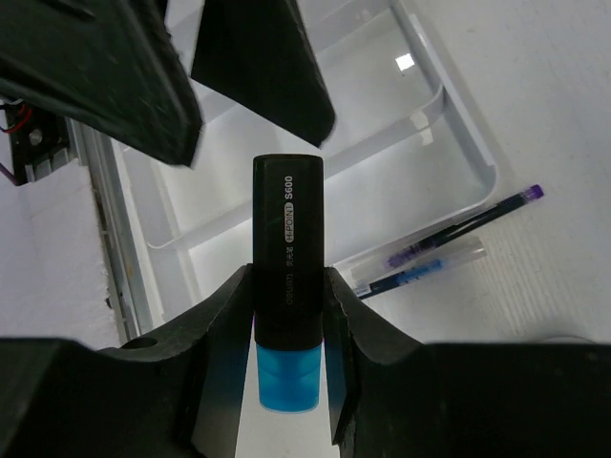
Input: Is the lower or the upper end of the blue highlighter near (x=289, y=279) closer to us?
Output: The upper end
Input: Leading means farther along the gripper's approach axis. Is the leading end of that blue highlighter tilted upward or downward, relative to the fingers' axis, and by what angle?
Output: Upward by 50°
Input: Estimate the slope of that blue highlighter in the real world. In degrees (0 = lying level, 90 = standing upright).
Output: 13°
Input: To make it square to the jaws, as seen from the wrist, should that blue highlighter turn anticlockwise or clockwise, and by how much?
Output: 0°
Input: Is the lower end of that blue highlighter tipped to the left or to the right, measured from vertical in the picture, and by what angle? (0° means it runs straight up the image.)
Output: 0°
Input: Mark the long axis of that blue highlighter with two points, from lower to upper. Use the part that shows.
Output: (x=289, y=413) and (x=289, y=155)
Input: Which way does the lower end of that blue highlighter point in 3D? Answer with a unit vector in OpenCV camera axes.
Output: [-0.01, 0.99, 0.17]
